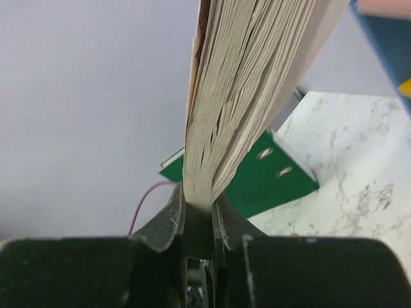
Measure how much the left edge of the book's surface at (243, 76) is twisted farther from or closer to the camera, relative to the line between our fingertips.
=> 2° farther from the camera
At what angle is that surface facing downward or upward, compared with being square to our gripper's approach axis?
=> 25° upward
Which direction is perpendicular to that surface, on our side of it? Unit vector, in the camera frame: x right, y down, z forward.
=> [-0.02, 0.41, -0.91]
